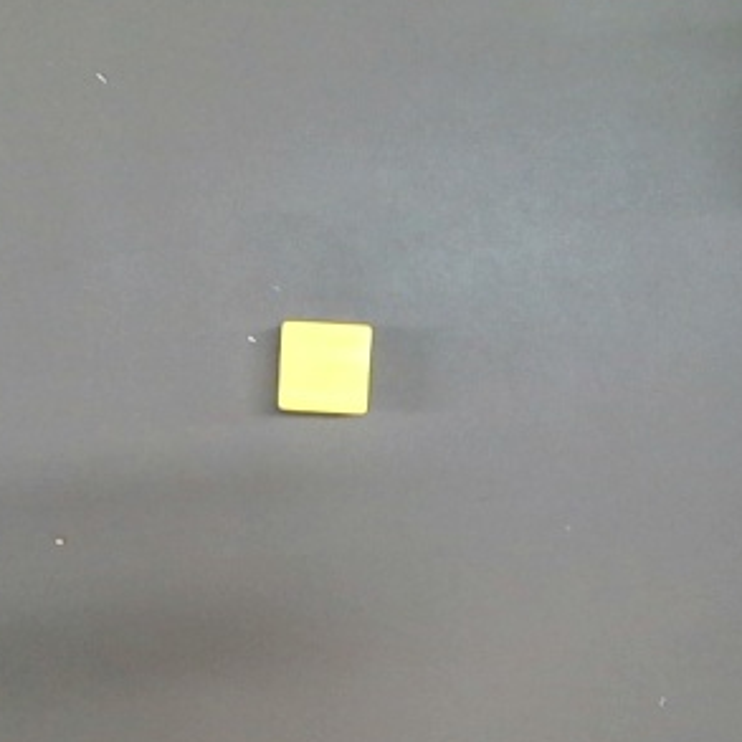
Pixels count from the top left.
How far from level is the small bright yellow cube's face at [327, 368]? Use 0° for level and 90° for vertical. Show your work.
Normal (right, down, forward): (-0.05, 0.06, -1.00)
Up: (0.02, 0.04, -1.00)
Result: 4°.
